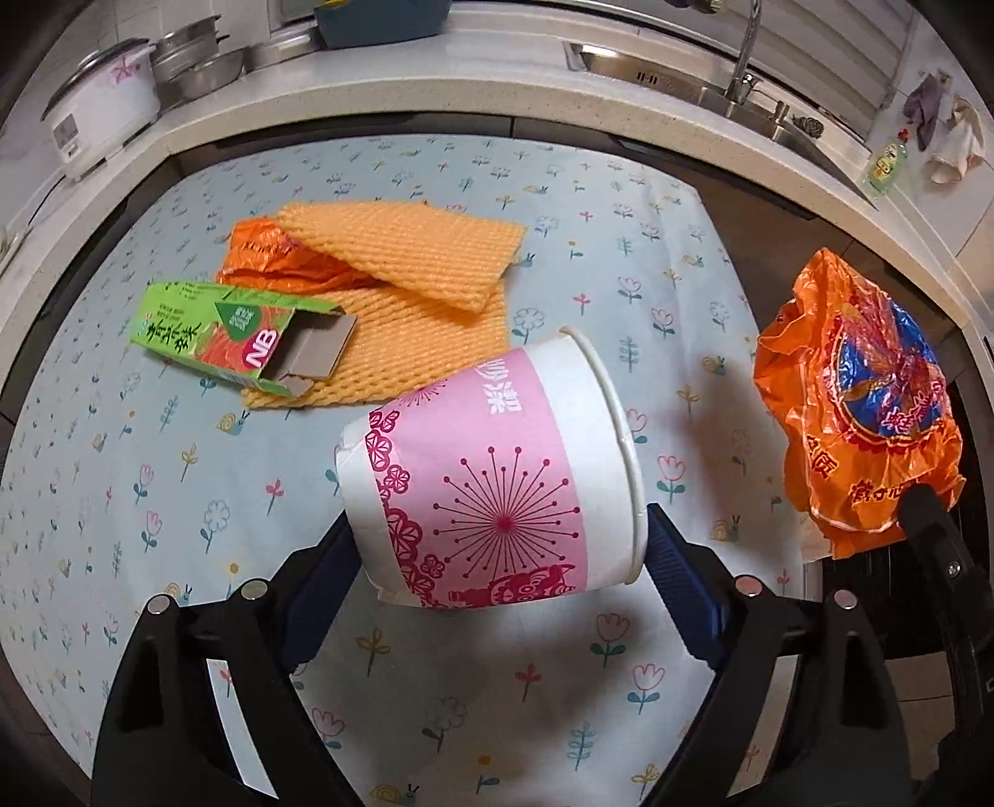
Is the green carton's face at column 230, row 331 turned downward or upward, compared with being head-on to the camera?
upward
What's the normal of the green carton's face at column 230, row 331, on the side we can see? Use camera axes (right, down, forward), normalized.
(-0.04, -0.46, -0.89)
